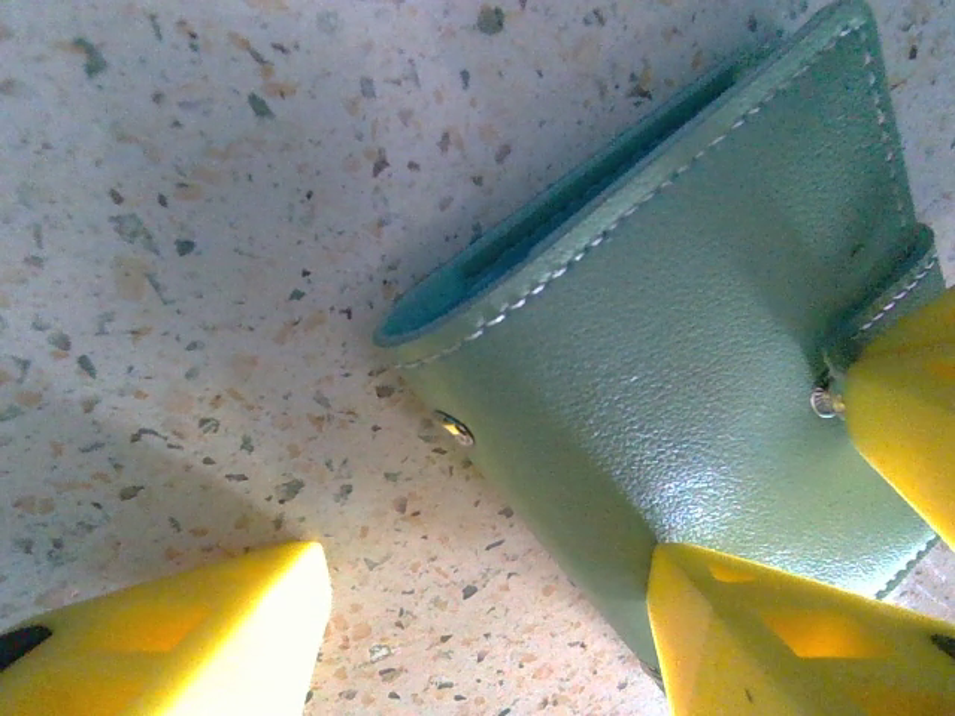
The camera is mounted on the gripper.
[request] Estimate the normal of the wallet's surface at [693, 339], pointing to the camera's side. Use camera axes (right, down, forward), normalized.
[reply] x=0.33, y=0.29, z=-0.90
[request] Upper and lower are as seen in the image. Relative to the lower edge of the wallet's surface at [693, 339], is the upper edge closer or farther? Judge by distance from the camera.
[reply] Closer.
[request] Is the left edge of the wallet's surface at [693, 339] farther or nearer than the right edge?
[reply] Nearer.
